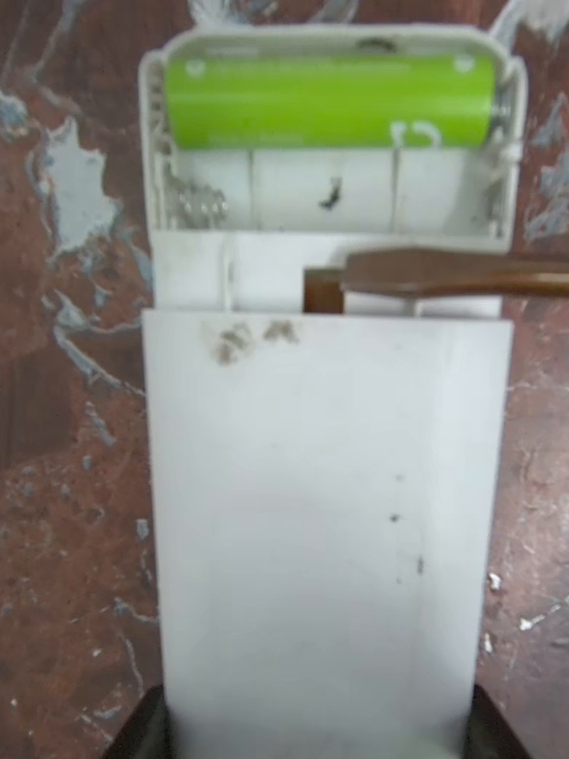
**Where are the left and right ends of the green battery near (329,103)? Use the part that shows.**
(166,106) and (494,101)

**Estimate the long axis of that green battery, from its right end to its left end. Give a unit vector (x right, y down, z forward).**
x=-0.99, y=-0.02, z=0.15

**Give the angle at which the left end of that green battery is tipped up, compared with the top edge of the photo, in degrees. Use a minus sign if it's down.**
-1

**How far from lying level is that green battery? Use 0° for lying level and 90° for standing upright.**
0 deg

